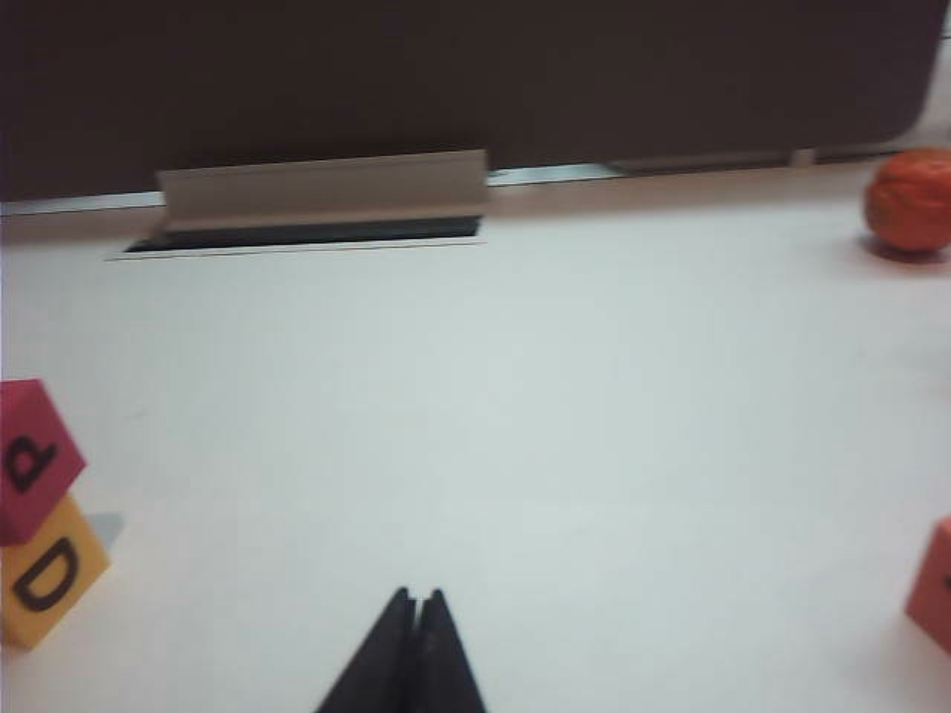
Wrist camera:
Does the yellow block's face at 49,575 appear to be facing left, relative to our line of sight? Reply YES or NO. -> NO
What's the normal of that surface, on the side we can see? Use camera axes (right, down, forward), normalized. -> (0.95, 0.07, -0.30)
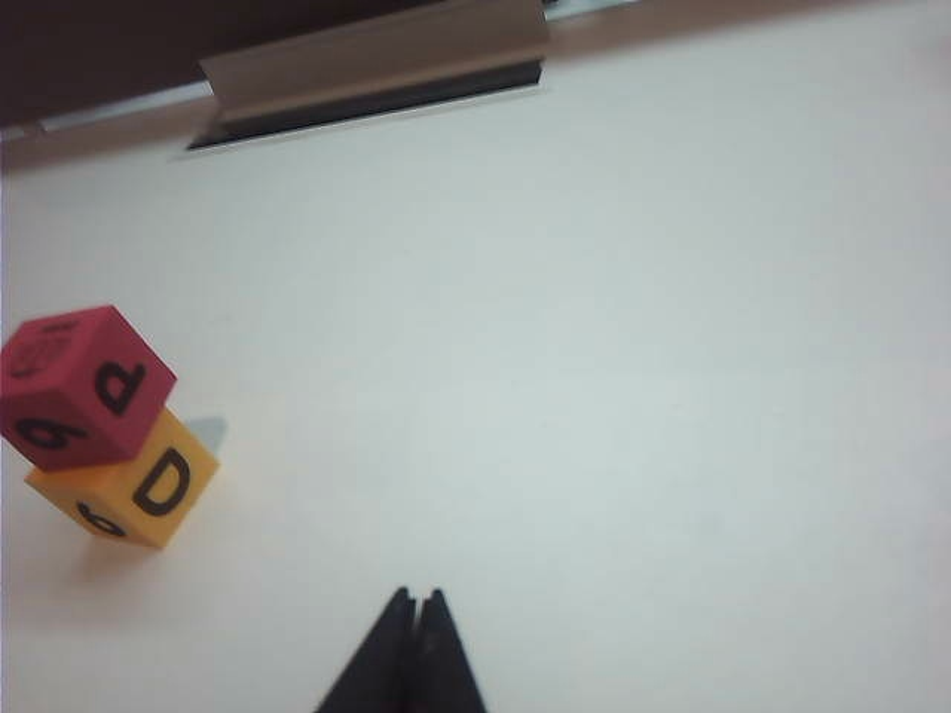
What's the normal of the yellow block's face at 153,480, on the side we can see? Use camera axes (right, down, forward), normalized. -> (0.91, 0.04, -0.42)
